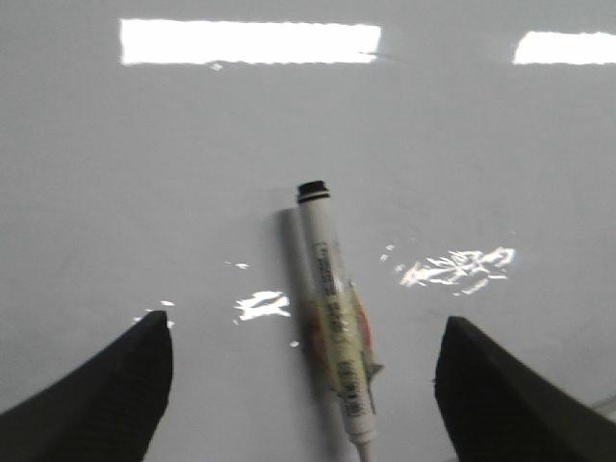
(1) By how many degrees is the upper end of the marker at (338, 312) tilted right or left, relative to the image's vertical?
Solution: left by 12°
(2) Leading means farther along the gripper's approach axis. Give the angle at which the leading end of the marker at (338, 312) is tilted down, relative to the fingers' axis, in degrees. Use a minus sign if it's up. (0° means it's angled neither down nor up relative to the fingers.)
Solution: -64
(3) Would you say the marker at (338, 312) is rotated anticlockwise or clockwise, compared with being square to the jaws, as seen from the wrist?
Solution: anticlockwise
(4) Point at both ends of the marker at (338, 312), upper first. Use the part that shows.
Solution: (310, 182) and (370, 461)
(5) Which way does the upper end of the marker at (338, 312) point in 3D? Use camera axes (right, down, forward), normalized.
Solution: [-0.21, -0.98, 0.05]
